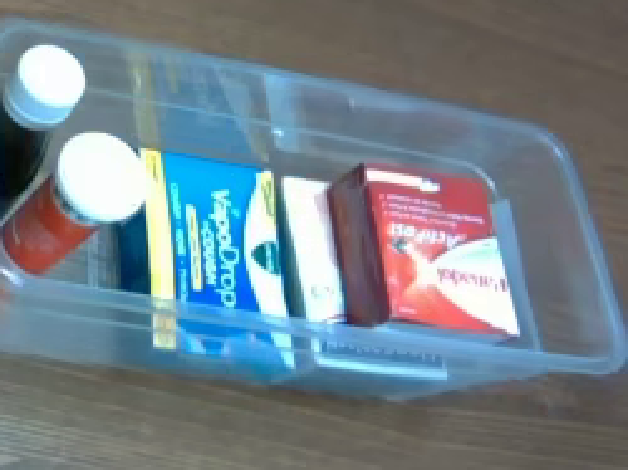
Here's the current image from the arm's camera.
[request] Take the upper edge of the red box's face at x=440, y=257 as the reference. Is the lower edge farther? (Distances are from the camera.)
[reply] no
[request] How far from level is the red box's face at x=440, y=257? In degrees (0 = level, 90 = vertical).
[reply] 3°
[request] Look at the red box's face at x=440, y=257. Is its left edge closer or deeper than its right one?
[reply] closer
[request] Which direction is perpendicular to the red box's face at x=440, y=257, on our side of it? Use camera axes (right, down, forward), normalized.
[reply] x=0.61, y=-0.39, z=-0.69
